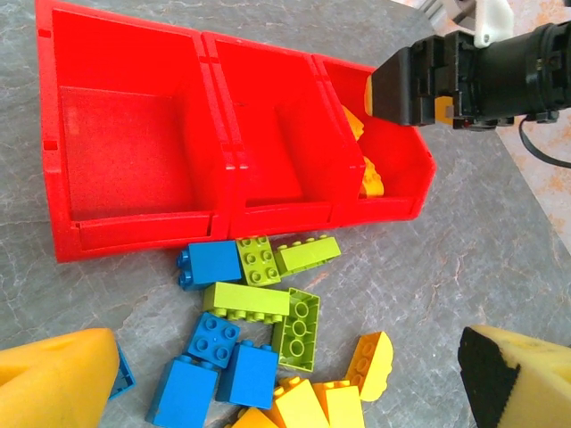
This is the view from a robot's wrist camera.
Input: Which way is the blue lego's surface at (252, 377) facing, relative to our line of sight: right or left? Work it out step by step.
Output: Normal (right, down, forward): [0.46, -0.41, -0.79]
Result: Right
